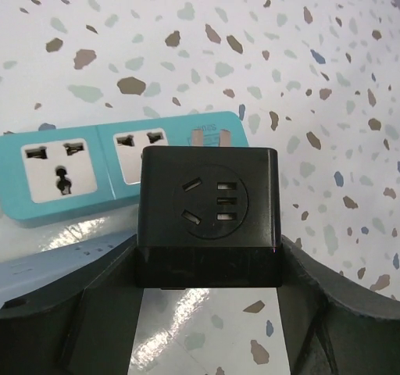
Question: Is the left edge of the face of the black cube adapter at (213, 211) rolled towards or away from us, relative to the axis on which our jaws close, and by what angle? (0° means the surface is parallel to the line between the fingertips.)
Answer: 4° towards

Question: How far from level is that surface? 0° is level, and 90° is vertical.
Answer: 20°

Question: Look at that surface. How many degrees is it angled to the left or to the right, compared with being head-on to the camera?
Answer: 2° right

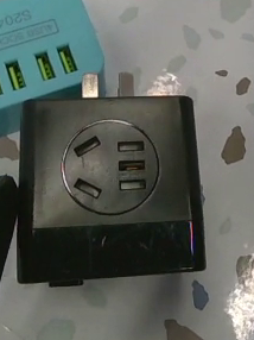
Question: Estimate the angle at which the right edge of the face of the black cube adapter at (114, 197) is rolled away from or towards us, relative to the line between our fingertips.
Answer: 8° away

